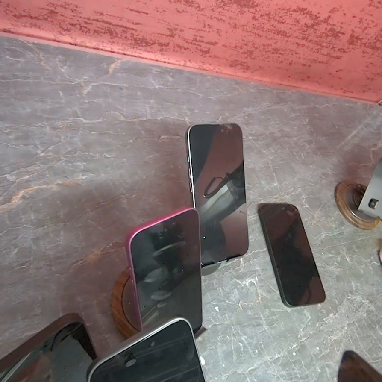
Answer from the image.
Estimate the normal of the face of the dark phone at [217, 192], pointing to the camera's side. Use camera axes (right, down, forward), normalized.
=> x=0.45, y=0.05, z=-0.89
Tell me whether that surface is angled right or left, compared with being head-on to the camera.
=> right
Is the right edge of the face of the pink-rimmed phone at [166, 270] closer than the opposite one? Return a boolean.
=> false
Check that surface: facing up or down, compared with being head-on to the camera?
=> down
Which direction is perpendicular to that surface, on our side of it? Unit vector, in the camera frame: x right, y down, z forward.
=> x=0.62, y=0.30, z=-0.73
